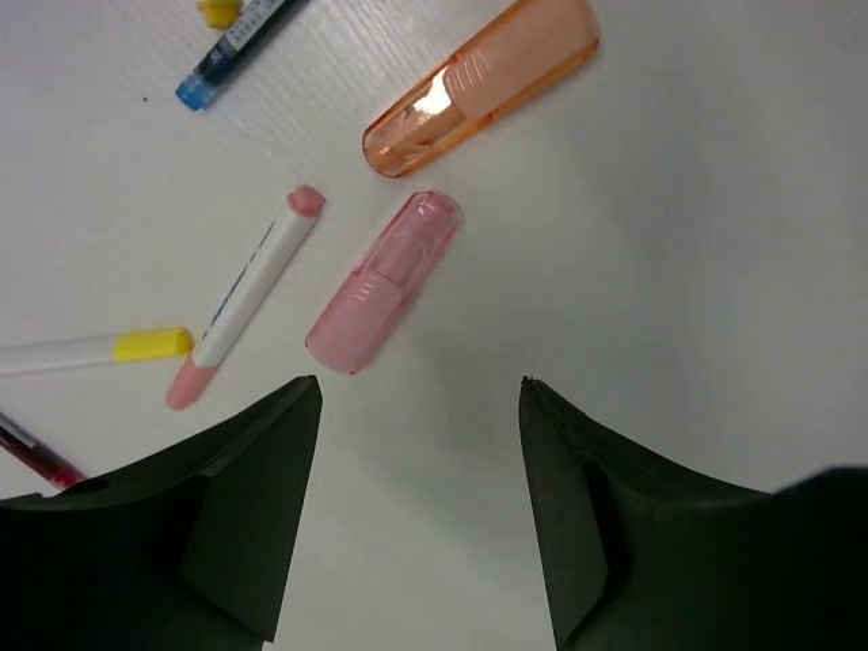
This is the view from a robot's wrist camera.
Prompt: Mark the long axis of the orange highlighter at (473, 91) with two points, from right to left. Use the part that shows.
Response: (594, 13) and (366, 160)

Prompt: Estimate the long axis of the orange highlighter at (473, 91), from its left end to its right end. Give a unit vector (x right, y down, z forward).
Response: (0.84, -0.42, -0.33)

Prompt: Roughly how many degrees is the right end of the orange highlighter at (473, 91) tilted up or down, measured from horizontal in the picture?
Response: Up by 33 degrees

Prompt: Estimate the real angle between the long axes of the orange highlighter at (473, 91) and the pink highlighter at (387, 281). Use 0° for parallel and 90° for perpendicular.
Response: 25 degrees

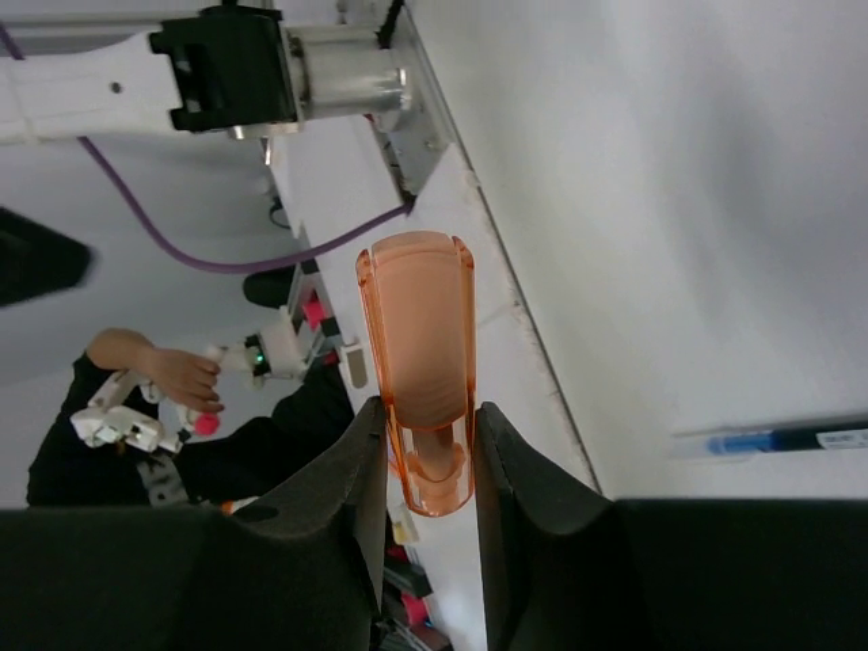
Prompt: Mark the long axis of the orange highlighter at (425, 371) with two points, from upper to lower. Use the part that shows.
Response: (417, 232) and (434, 516)

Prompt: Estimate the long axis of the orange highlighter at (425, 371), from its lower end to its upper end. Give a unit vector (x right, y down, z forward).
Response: (-0.05, -0.93, -0.38)

